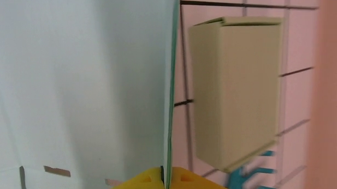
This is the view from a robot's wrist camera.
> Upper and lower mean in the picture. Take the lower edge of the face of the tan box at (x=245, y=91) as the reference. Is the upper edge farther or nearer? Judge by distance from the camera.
Nearer
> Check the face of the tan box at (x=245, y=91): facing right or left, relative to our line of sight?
Right
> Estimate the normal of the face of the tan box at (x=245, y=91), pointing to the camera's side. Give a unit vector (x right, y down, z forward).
(0.57, 0.13, -0.81)
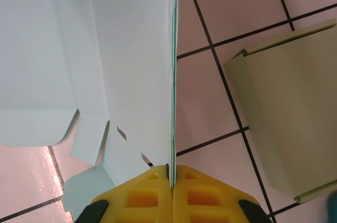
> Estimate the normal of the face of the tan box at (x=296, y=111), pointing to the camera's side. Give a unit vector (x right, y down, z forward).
(0.06, 0.00, -1.00)
